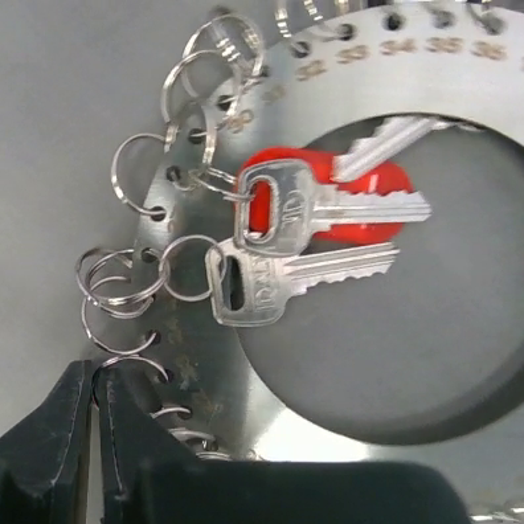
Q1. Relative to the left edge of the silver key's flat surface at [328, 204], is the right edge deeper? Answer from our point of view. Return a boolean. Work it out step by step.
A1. Normal (right, down, forward): x=0.40, y=0.04, z=-0.92
Result: True

